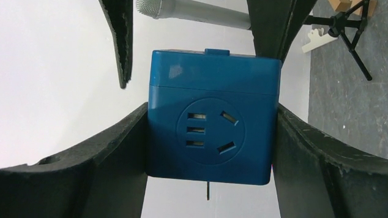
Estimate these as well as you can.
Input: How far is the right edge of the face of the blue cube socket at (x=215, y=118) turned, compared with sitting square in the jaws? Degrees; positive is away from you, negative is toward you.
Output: -1
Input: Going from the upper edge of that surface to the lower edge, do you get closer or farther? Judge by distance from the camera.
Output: farther
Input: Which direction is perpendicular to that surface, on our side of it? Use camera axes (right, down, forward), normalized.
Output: x=-0.08, y=0.20, z=-0.98
